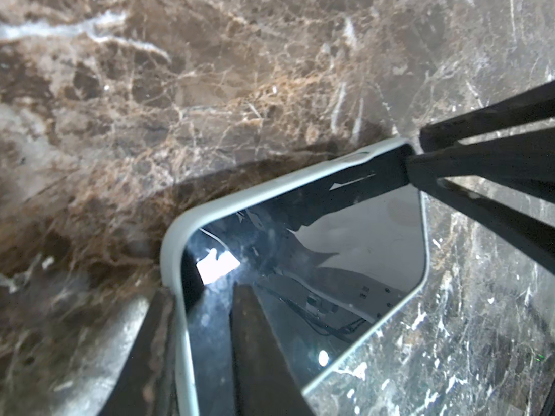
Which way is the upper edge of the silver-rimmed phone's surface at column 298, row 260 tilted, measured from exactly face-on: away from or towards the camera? Towards the camera
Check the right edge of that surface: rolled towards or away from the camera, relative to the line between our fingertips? Away from the camera
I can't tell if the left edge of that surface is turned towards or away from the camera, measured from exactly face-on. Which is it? Towards the camera
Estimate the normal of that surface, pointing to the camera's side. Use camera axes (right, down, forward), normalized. (0.72, 0.15, -0.67)
